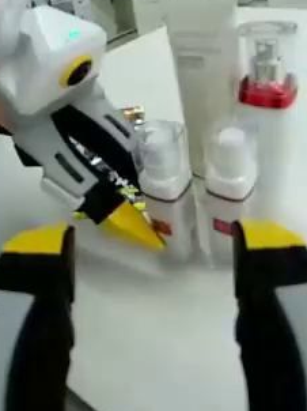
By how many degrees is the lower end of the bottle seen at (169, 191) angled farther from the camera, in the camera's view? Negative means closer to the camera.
43
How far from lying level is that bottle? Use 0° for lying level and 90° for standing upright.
85 degrees
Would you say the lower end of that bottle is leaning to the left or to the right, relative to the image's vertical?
Right
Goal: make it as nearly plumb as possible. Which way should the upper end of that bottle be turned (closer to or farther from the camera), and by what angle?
Turn it 4 degrees closer to the camera
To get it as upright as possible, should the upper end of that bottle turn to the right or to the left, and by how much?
Turn it 2 degrees left
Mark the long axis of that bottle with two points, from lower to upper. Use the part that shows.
(180, 262) and (159, 119)
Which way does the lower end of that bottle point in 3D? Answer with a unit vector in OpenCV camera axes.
x=0.14, y=0.72, z=0.67
